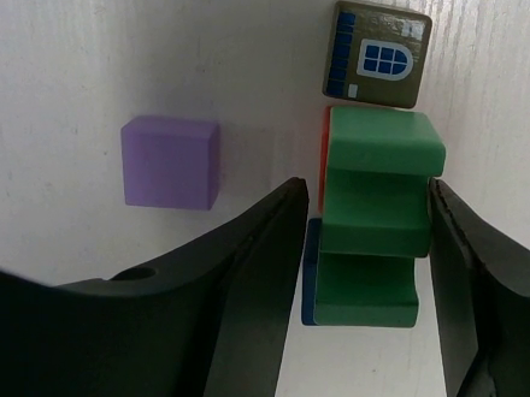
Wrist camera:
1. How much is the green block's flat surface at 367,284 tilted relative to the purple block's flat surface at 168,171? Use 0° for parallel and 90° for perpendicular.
57 deg.
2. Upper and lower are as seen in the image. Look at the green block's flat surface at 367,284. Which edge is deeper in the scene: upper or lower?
Upper.
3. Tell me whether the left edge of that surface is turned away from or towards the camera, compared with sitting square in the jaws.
Towards.
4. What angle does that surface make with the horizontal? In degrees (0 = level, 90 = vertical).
58 deg.
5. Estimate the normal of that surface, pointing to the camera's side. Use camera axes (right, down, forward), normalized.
[-0.02, -0.52, -0.85]
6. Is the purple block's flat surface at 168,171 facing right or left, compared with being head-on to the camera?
Left.
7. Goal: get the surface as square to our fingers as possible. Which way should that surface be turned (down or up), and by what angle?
Turn it 32 deg down.
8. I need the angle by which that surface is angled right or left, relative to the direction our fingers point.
7 deg right.
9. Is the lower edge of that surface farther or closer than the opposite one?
Farther.
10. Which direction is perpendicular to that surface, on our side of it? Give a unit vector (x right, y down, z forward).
[-0.12, 0.43, -0.89]
